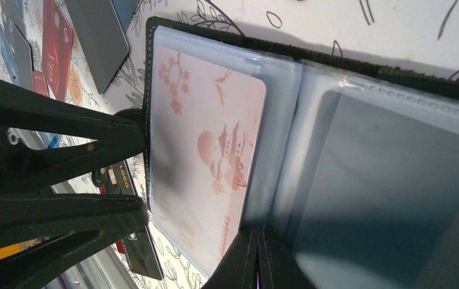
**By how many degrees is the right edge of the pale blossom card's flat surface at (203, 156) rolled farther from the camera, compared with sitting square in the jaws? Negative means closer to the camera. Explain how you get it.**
Normal (right, down, forward): [-0.72, 0.20, -0.67]
Line between the fingertips: [0.99, -0.01, -0.14]
Result: -38

